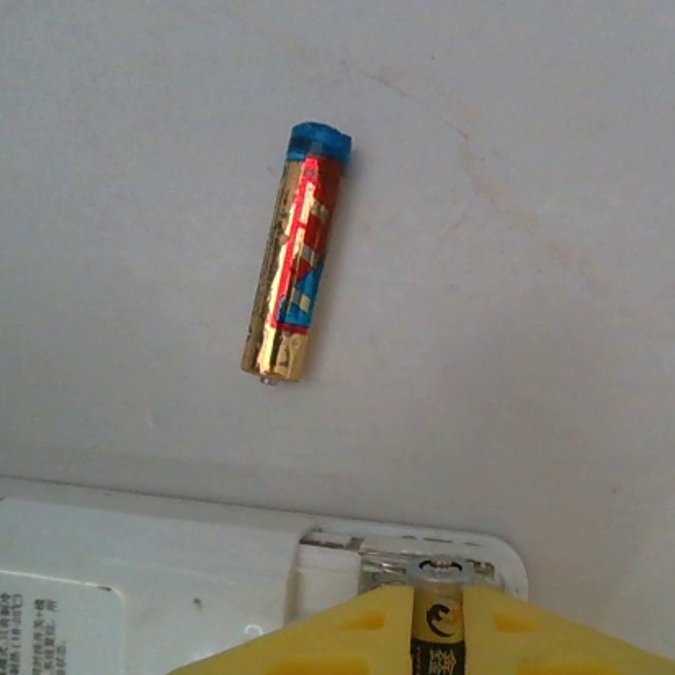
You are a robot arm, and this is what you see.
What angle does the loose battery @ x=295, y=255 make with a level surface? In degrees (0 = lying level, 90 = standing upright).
1 deg
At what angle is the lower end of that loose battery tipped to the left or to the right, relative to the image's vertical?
11 deg left
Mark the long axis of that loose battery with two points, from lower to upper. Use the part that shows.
x=270, y=381 and x=322, y=123
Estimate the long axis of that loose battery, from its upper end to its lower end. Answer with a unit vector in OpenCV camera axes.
(-0.20, 0.98, 0.01)
